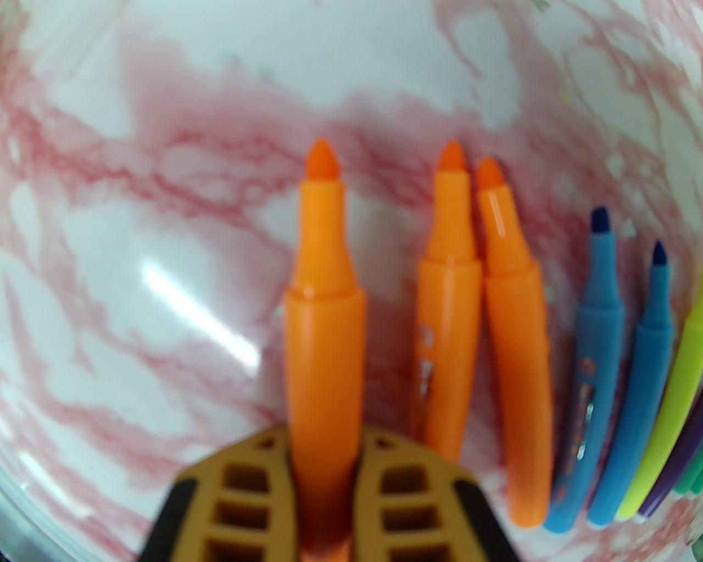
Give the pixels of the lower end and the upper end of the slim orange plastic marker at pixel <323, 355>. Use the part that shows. <323, 560> and <325, 140>
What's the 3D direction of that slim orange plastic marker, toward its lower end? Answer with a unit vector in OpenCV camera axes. x=-0.02, y=0.99, z=0.16
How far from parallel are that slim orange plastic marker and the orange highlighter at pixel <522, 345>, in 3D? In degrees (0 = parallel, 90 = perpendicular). 17 deg
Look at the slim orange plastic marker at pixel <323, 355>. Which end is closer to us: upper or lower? The upper end
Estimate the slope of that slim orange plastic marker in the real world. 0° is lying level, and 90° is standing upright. 2 deg
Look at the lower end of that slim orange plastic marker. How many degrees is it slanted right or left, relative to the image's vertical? 0 deg
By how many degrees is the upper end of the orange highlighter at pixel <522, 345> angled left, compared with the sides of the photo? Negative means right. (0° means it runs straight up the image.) 7
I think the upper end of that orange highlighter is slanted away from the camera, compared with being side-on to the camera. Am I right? No
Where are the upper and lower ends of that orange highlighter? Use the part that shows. <481, 159> and <526, 528>
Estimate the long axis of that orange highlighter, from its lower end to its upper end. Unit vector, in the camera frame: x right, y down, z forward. x=-0.28, y=-0.95, z=-0.16
